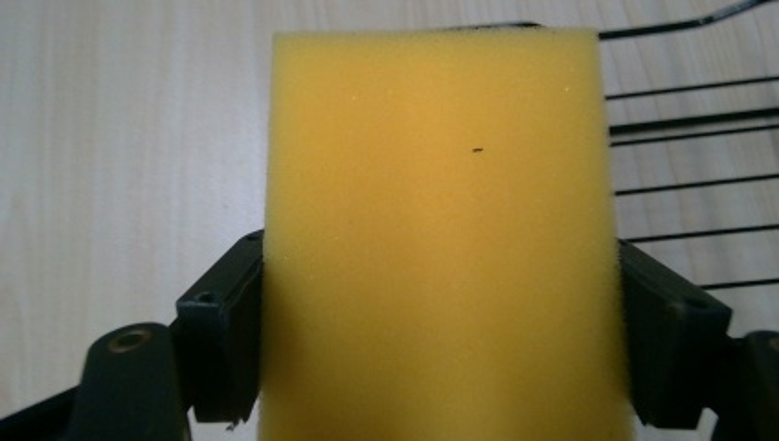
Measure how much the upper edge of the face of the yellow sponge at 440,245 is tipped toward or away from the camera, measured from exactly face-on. 1° away from the camera.
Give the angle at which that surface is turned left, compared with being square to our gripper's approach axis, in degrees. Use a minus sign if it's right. 1
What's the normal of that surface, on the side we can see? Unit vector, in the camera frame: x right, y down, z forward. x=-0.01, y=-0.08, z=-1.00
